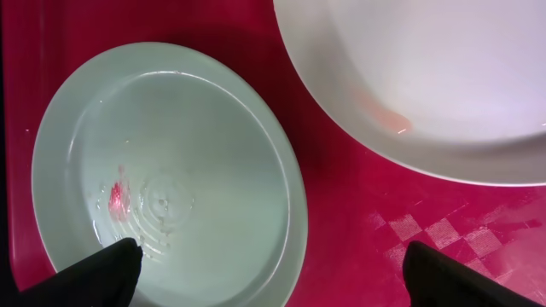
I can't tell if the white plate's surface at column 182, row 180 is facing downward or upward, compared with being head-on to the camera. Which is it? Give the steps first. Normal (right, down, forward): [-0.29, 0.09, -0.95]
Result: downward
